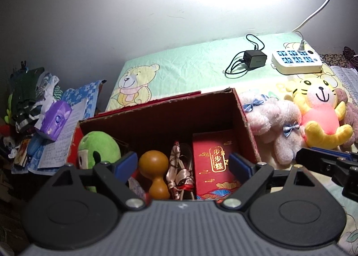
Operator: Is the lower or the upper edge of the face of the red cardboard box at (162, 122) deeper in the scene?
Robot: Lower
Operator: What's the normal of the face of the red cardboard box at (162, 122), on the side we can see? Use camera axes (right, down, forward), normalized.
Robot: (0.05, 0.75, -0.66)
